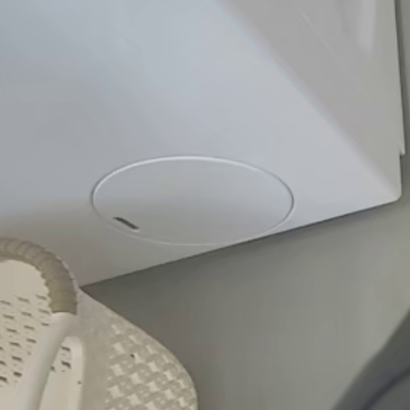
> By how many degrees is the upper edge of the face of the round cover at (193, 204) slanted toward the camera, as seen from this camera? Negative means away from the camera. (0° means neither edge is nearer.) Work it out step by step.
Normal (right, down, forward): (-0.05, 0.84, -0.54)
Result: 57
